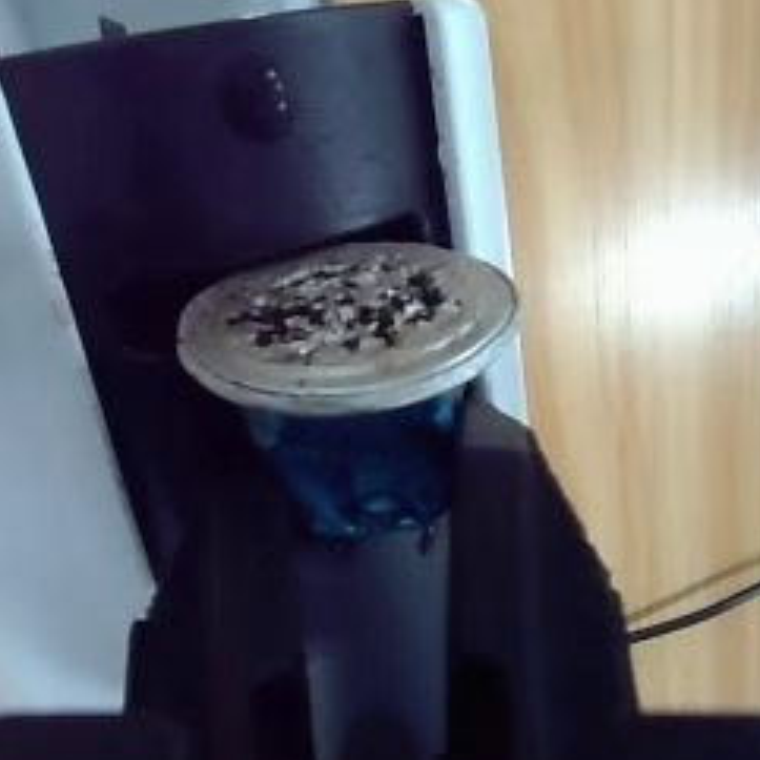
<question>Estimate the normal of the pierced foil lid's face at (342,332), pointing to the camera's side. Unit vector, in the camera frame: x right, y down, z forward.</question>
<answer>(-0.07, -0.81, -0.59)</answer>
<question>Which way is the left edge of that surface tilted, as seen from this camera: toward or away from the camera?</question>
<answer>away</answer>
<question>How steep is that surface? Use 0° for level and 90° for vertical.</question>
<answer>72°</answer>
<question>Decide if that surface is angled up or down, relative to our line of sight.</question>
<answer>up</answer>
